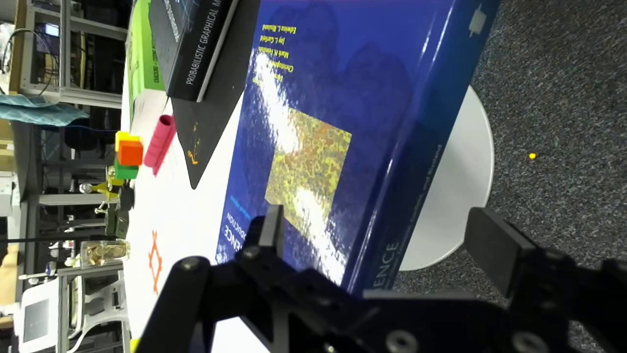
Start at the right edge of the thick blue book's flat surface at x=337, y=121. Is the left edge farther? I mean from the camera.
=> yes
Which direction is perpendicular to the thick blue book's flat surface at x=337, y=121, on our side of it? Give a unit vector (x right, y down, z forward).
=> x=-0.78, y=-0.02, z=-0.63
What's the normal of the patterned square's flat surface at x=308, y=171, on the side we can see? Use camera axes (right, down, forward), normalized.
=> x=-0.79, y=-0.02, z=-0.62
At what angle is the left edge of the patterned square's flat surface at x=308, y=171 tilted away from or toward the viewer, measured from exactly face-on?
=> 53° away from the viewer
